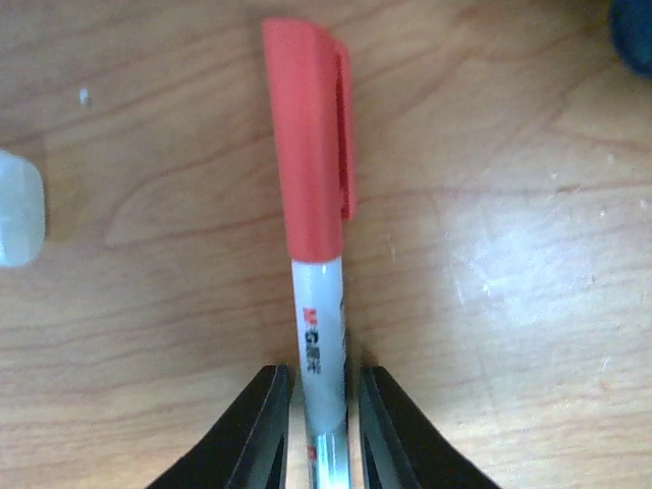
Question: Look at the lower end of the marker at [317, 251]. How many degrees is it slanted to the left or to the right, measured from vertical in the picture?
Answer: Right by 2°.

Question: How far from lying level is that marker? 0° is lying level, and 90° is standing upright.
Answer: 1°.

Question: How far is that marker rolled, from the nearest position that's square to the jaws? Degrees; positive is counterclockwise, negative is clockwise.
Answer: 1

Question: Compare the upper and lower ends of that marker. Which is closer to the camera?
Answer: Upper.

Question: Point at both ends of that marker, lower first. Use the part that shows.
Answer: [324, 488] and [311, 17]

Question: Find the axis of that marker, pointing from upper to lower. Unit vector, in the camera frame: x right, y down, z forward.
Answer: (0.02, 0.95, 0.30)

